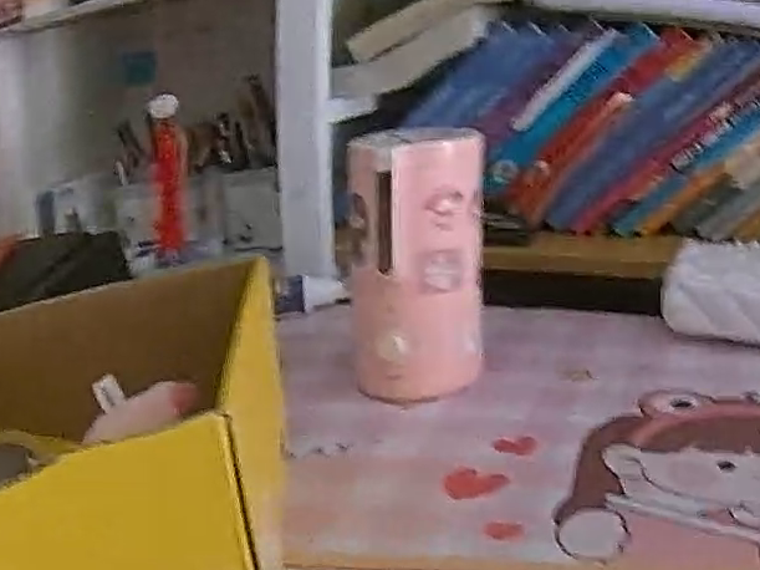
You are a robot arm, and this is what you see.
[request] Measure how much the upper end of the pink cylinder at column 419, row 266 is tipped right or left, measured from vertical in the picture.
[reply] 1 degree right
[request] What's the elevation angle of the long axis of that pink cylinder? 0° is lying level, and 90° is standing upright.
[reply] 88 degrees
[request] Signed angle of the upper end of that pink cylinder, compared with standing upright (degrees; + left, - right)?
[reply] -2
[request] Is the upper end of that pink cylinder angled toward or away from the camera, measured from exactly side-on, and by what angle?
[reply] 15 degrees toward
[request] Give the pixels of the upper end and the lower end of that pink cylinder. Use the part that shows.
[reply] column 424, row 130 and column 420, row 403
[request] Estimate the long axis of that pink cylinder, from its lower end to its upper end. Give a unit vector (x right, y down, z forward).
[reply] (-0.04, -0.96, -0.27)
